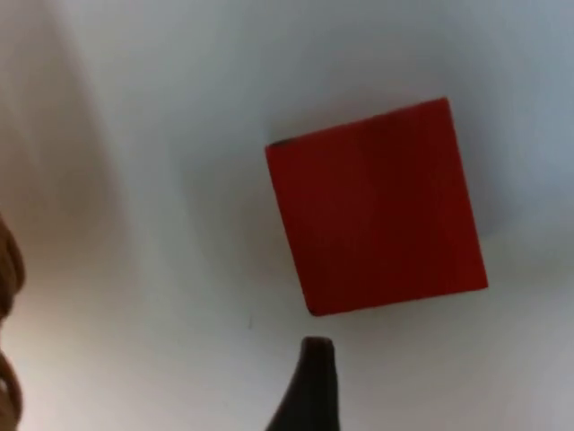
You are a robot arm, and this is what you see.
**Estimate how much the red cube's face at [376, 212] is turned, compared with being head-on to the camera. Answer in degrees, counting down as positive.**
9

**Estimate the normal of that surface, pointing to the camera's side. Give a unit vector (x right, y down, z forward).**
(-0.24, 0.16, -0.96)

